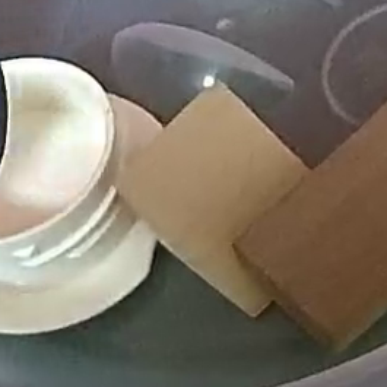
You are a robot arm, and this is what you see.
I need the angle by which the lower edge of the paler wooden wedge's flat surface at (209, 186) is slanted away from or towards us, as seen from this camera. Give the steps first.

Normal (right, down, forward): (0.13, 0.07, -0.99)
Result: Away by 3 degrees.

